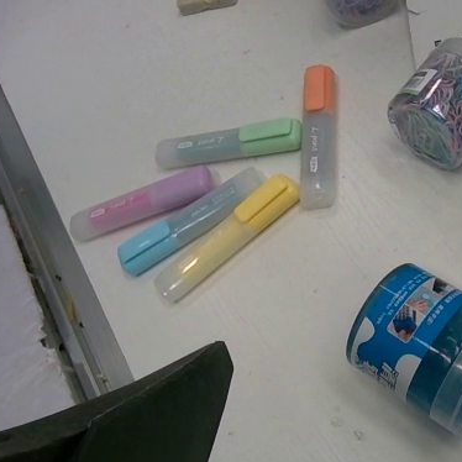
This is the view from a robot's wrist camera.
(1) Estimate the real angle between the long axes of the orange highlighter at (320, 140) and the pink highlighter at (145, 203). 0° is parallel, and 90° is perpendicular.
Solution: 79°.
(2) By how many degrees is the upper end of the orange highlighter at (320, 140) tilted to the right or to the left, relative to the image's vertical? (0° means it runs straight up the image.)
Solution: To the right by 1°.
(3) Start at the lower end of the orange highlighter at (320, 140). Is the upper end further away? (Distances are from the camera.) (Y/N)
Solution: Y
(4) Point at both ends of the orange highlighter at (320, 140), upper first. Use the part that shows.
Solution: (320, 65) and (319, 209)
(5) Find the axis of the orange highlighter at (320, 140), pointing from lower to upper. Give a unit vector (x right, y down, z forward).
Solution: (0.08, -0.90, 0.42)
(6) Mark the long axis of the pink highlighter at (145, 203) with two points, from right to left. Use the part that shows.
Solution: (214, 178) and (69, 230)
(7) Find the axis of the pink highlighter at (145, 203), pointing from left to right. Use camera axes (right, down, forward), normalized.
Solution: (0.87, -0.32, -0.39)
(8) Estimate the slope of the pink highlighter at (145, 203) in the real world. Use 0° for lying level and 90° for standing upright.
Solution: 2°.
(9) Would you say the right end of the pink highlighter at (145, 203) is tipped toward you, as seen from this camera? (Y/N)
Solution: Y
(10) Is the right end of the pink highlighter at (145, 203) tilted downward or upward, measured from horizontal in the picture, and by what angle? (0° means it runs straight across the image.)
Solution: Upward by 20°.
